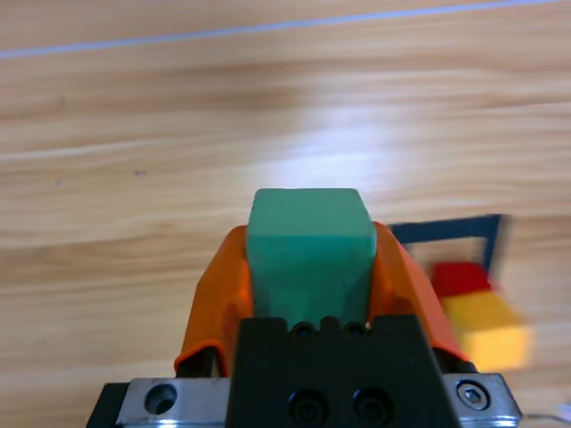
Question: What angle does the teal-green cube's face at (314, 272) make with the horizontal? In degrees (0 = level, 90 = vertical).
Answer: 5 degrees.

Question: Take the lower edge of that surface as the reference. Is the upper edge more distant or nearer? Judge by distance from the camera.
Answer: Nearer.

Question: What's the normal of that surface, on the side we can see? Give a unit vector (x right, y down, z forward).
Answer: (-0.02, 0.36, -0.93)

